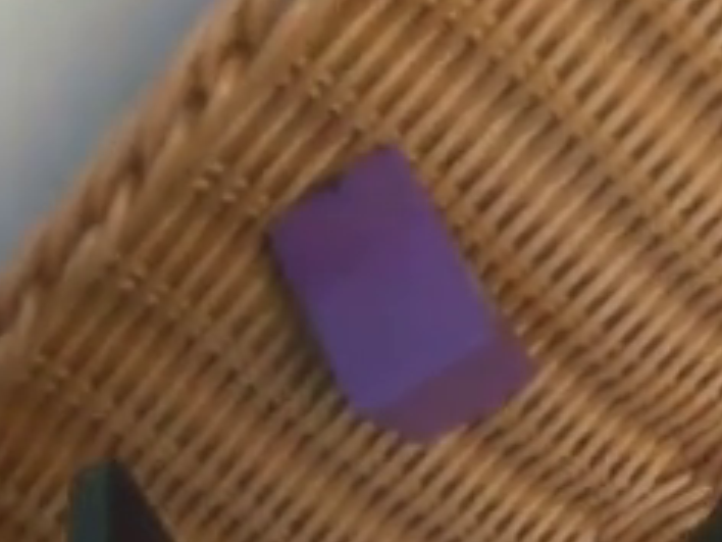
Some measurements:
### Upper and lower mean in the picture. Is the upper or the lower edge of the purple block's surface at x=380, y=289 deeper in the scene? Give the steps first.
Normal (right, down, forward): x=-0.23, y=-0.17, z=-0.96
Result: The upper edge.

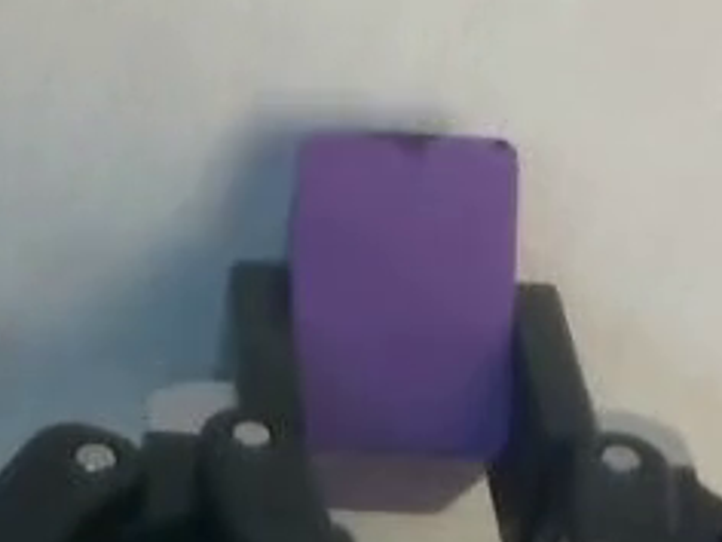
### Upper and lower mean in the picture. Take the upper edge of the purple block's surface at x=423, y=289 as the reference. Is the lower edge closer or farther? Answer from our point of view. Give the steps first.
Normal (right, down, forward): x=0.09, y=-0.36, z=-0.93
Result: Closer.

